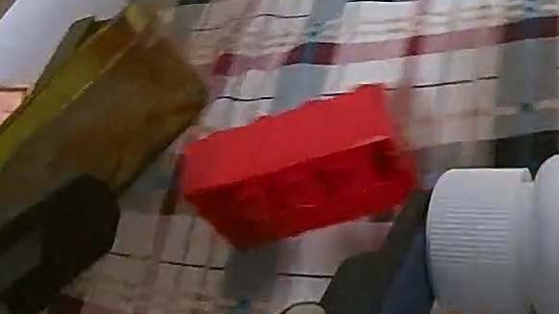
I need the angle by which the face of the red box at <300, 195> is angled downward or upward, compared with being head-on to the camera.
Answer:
down by 53 deg
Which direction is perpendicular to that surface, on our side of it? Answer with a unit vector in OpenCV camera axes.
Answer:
(-0.03, 0.76, -0.64)
